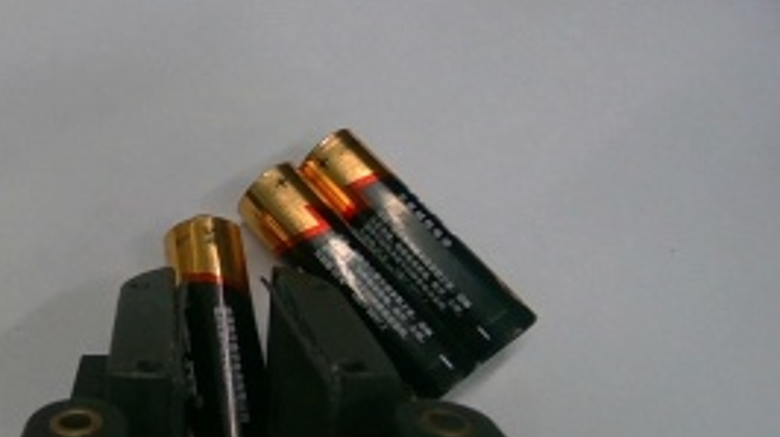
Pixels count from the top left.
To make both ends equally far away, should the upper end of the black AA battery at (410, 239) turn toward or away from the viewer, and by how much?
Turn it toward the viewer by 8°
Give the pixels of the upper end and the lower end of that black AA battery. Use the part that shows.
(317, 145) and (509, 341)
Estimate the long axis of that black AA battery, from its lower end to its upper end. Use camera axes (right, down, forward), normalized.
x=-0.67, y=-0.72, z=0.18
